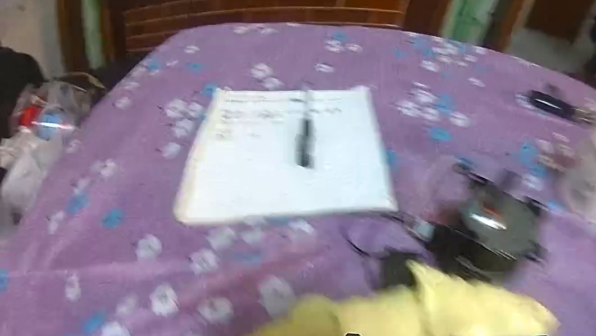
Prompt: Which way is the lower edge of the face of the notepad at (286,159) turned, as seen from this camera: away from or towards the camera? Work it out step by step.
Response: Normal (right, down, forward): x=-0.03, y=-0.76, z=-0.65
Result: towards

